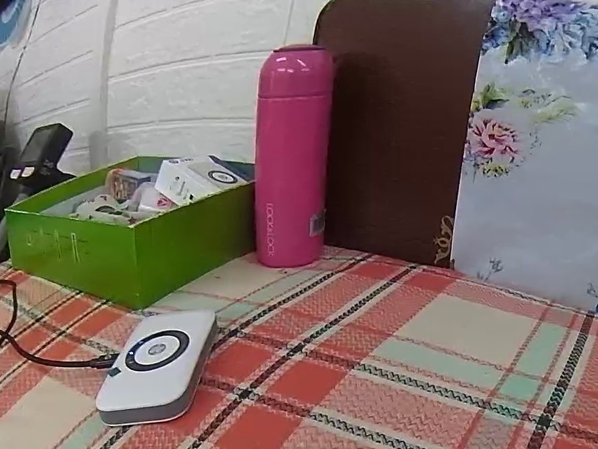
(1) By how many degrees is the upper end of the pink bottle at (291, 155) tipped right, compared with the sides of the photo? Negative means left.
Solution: 3
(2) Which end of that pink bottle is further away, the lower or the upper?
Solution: lower
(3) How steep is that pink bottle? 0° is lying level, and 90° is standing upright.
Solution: 89°
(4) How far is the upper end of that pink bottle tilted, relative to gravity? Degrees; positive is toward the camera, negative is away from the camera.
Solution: 1
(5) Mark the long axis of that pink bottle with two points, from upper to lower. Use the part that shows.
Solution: (302, 45) and (289, 267)
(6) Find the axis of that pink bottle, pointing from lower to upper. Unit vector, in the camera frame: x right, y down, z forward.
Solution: x=-0.02, y=-0.95, z=-0.32
